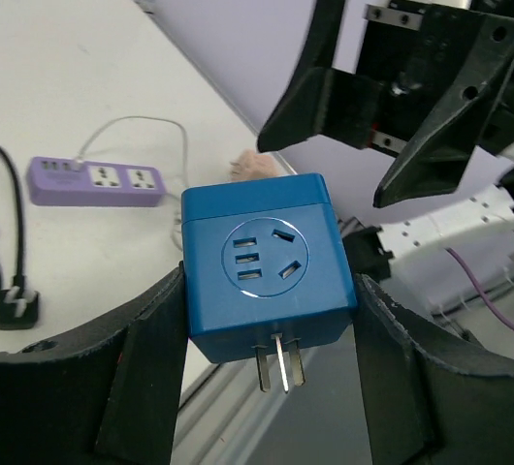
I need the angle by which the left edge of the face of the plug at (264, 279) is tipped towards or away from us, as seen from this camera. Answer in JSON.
{"direction": "away", "degrees": 2}
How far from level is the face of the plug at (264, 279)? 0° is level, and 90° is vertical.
38°.
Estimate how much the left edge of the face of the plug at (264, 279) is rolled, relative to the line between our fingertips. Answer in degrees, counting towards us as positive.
2
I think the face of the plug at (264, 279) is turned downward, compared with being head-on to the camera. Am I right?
Nope.
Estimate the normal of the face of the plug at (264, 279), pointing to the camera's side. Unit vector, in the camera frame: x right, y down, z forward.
[-0.04, -0.48, -0.87]
